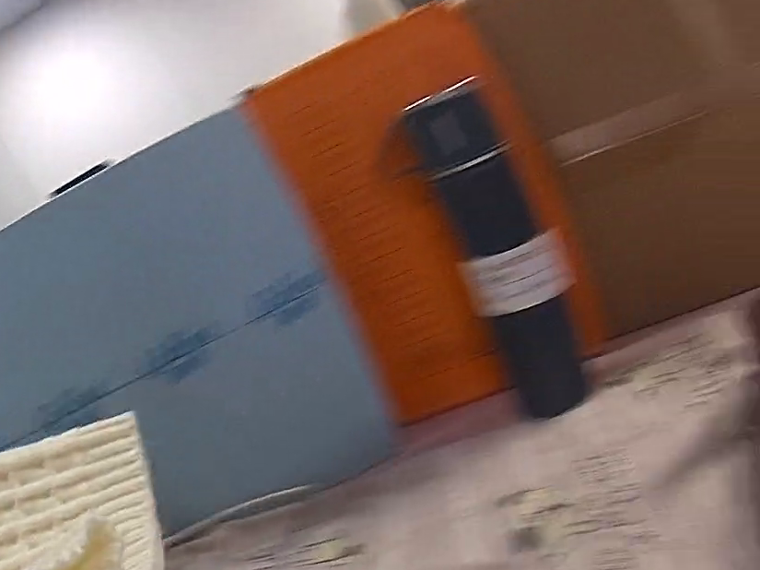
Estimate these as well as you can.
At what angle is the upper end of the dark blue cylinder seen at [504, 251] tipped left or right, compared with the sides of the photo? left by 21°
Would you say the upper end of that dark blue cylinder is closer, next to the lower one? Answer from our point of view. yep
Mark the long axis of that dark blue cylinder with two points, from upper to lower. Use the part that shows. [434, 94] and [555, 415]
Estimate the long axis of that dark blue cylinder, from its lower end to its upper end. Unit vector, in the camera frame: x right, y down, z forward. x=-0.38, y=-0.91, z=-0.18
